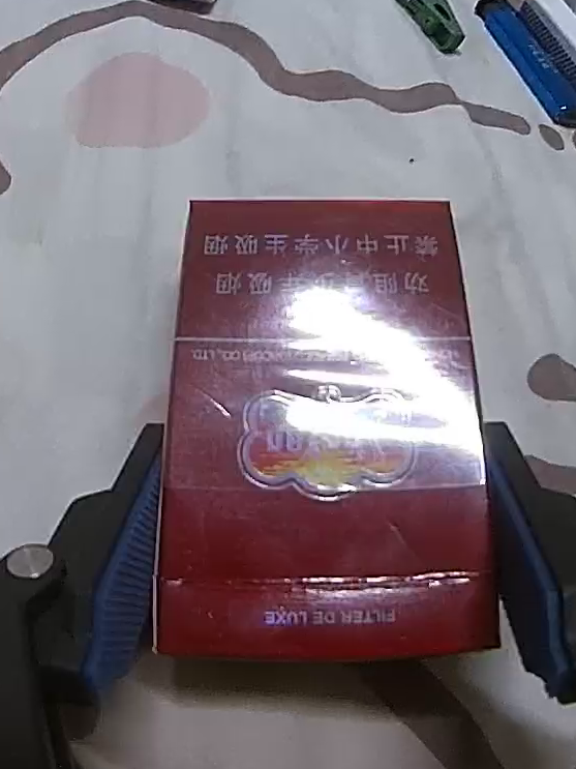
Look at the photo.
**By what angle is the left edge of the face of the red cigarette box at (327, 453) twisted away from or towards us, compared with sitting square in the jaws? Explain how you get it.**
Normal (right, down, forward): (-0.01, -0.36, -0.93)
Line between the fingertips: (1.00, 0.01, -0.04)
Result: Towards by 1 degree

